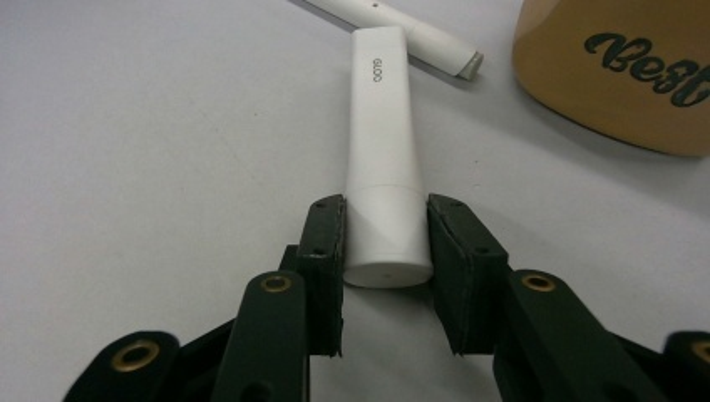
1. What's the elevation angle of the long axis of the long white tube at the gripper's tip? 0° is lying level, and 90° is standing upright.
4 degrees.
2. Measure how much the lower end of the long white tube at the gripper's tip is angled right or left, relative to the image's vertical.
0 degrees.
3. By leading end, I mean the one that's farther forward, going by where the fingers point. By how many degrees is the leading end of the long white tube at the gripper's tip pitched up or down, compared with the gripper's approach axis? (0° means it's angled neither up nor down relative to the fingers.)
Up by 42 degrees.
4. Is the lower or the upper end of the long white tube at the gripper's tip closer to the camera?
Lower.
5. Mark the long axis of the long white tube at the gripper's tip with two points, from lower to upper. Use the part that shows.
(x=385, y=287) and (x=386, y=27)
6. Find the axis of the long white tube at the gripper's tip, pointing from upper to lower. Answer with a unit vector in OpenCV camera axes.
[-0.04, 0.86, -0.50]
